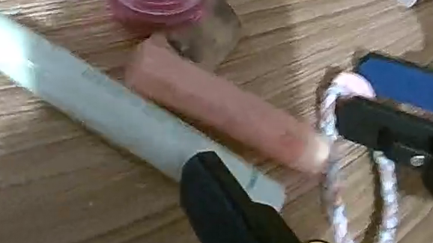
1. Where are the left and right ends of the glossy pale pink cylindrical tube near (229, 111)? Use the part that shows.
(129, 61) and (327, 162)
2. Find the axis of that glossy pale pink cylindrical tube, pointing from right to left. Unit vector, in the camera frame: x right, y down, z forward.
x=-0.82, y=-0.41, z=-0.39
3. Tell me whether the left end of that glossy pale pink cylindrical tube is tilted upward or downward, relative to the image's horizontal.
Up.
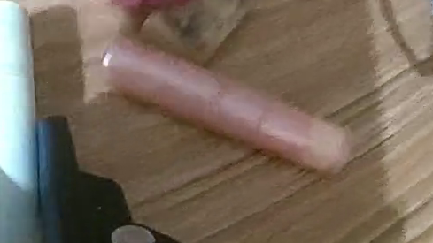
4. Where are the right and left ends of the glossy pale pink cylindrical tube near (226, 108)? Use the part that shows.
(348, 158) and (103, 56)
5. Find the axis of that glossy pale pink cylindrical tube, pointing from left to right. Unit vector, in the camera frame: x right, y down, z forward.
x=0.91, y=0.39, z=0.14
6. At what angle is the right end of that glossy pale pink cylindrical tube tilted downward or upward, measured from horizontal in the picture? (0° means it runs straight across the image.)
23 deg down.
